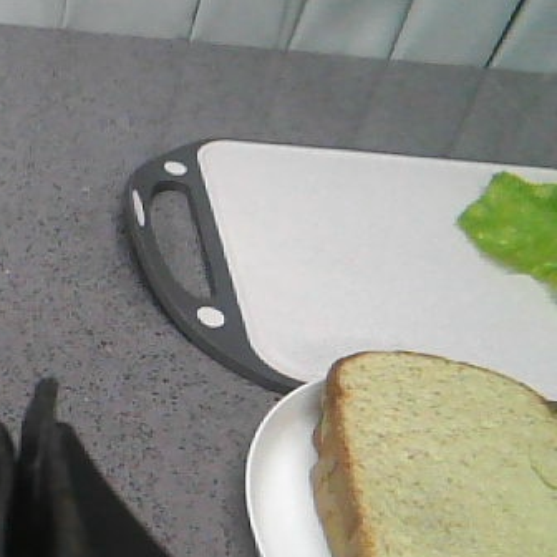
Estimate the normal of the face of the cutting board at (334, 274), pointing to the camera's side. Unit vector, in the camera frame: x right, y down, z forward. (0.27, -0.77, -0.58)
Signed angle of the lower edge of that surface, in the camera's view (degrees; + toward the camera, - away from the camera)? 54
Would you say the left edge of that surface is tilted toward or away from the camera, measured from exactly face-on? Toward
